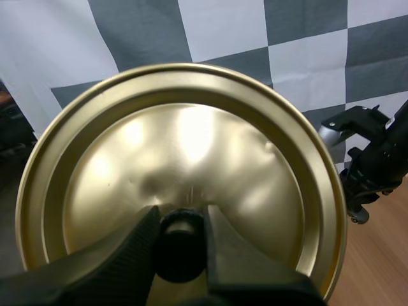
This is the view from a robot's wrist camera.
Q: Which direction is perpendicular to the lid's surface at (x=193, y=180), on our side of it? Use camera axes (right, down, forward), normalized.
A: [-0.04, -0.01, -1.00]
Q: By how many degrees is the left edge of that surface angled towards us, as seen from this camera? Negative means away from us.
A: -5
